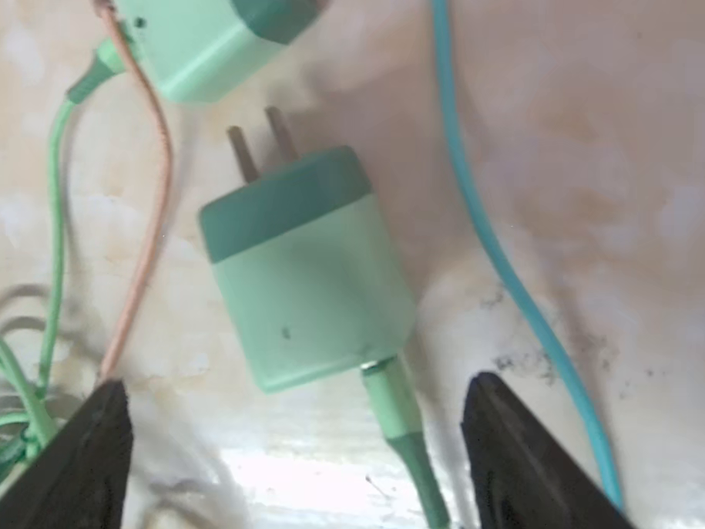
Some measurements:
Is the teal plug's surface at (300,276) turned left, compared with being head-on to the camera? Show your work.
Normal (right, down, forward): (-0.27, 0.23, -0.93)
Result: yes
